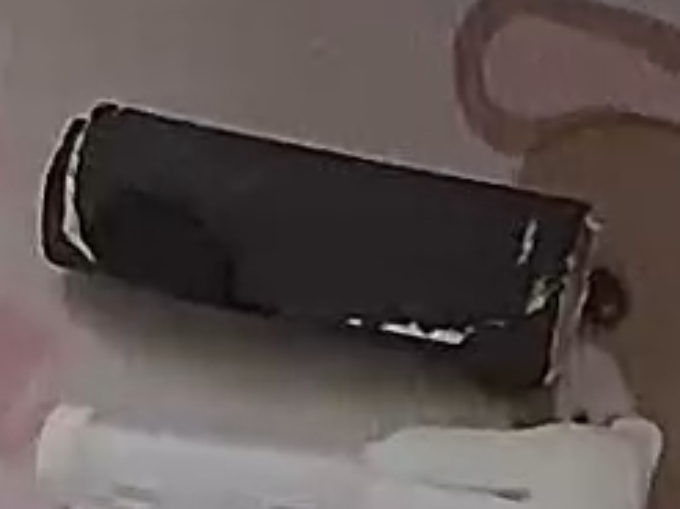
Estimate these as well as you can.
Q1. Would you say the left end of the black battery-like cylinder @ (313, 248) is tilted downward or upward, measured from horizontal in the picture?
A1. Upward.

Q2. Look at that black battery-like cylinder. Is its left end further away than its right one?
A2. Yes.

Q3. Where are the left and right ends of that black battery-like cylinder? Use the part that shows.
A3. (46, 177) and (582, 313)

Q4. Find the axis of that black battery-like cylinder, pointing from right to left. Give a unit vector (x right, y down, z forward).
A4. [-0.95, -0.24, 0.22]

